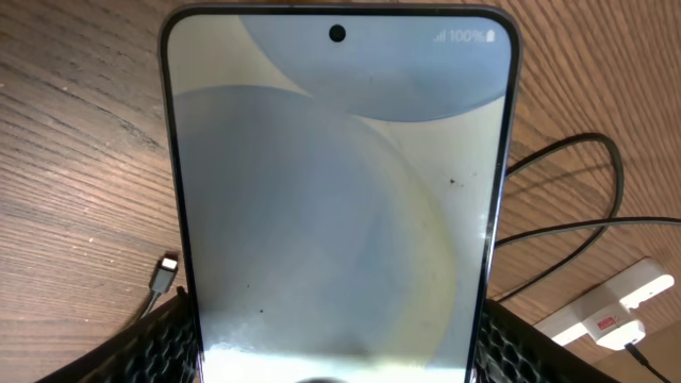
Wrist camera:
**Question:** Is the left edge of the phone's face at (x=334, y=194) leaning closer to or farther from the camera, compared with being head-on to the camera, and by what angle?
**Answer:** 2° farther.

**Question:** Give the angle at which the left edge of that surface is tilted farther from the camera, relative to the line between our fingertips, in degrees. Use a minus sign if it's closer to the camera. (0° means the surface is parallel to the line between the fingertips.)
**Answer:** 1

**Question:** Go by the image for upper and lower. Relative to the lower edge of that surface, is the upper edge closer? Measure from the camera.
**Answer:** Yes.

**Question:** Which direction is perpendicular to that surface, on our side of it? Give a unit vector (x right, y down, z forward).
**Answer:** (-0.02, 0.32, -0.95)

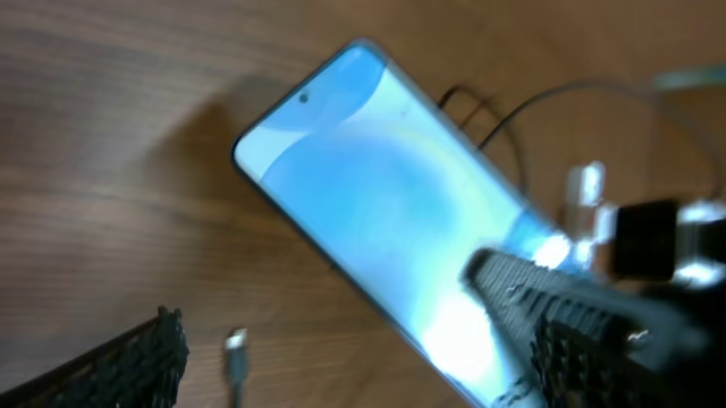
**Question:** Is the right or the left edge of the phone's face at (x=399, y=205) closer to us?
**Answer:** Left.

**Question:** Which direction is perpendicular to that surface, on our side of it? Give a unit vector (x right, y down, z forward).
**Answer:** (0.20, -0.11, -0.97)

